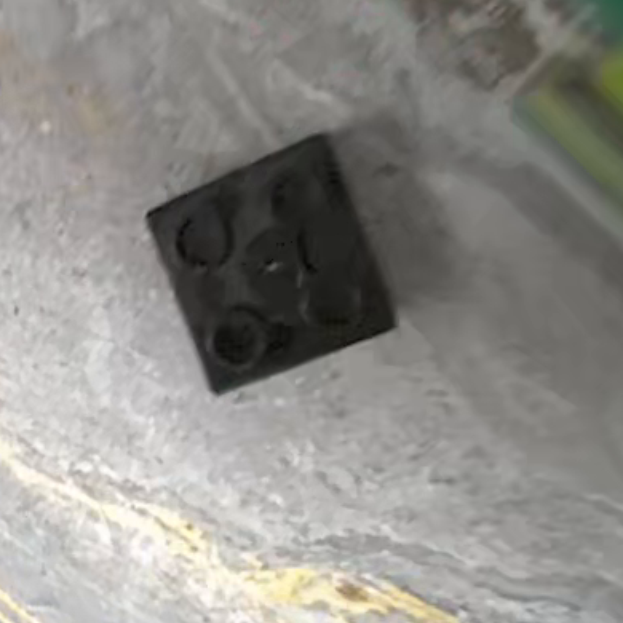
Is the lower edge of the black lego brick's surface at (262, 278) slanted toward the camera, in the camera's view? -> no
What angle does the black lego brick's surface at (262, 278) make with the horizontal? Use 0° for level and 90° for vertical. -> 5 degrees
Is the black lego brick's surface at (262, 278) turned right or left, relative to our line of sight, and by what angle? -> left by 6 degrees
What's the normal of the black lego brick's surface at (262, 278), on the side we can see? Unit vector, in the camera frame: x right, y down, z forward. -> x=-0.06, y=0.18, z=-0.98
